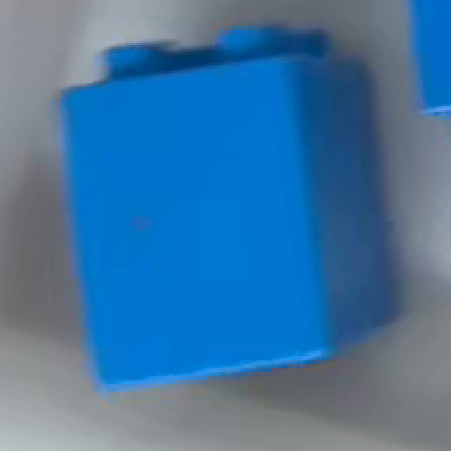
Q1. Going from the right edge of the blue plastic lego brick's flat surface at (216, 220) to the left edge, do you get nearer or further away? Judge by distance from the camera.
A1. Further away.

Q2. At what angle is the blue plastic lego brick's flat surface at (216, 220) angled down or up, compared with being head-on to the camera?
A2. Down by 4 deg.

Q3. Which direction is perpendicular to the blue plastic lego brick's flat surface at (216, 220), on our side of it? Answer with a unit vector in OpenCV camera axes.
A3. x=-0.39, y=0.07, z=-0.92

